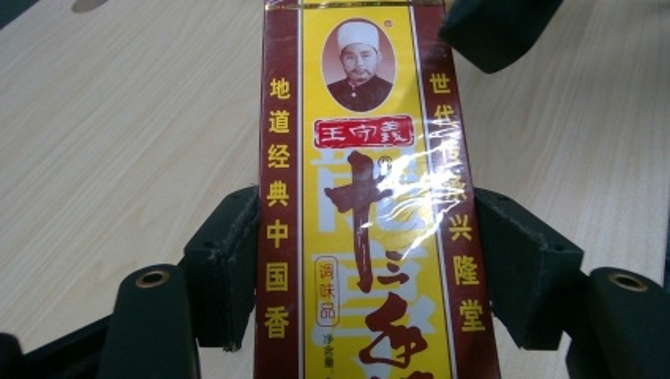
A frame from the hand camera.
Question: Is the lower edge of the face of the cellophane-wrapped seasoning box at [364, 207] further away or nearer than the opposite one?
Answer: nearer

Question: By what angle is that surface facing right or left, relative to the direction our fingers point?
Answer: 1 deg left

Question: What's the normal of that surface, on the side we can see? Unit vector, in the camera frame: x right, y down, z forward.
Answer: (-0.02, -0.29, -0.96)

